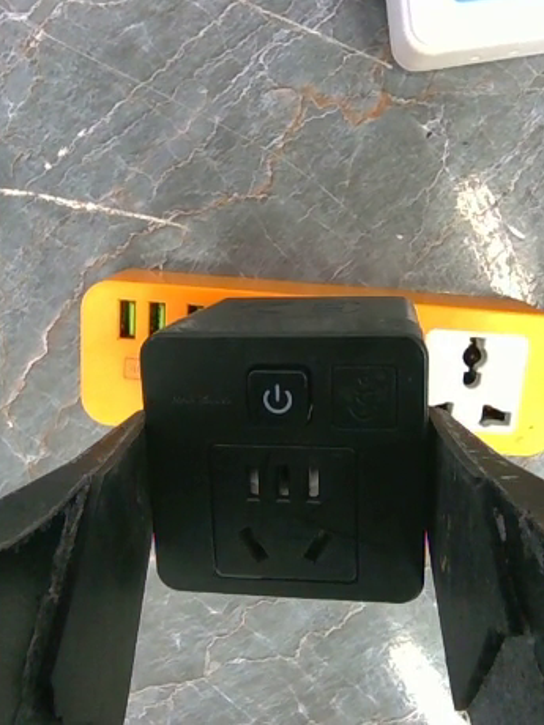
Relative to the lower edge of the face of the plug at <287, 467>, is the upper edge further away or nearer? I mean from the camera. Nearer.
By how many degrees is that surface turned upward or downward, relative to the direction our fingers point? 41° up.
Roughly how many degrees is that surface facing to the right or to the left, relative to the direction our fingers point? 8° left.
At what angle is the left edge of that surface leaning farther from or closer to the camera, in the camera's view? 8° farther.
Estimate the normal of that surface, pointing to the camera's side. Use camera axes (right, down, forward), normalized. [-0.15, 0.18, -0.97]
